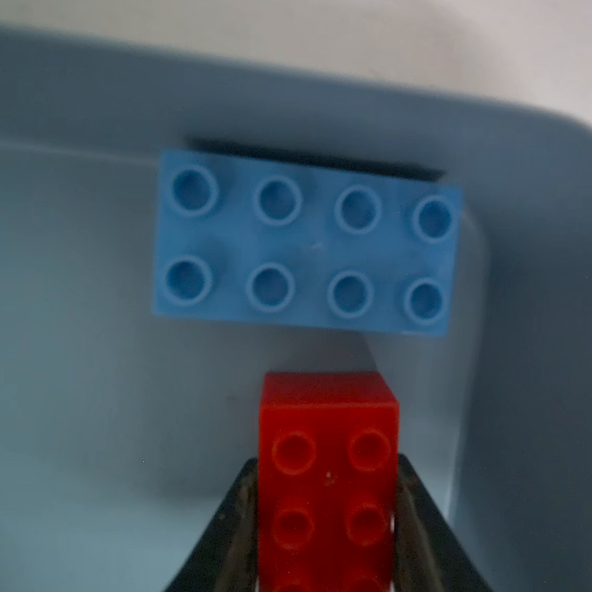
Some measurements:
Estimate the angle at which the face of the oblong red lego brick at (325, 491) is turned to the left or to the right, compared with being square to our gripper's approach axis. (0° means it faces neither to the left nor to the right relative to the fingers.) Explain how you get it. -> Normal (right, down, forward): (-0.01, 0.11, -0.99)
Fingers: (0.08, -0.50, 0.86)
Result: to the right by 5°
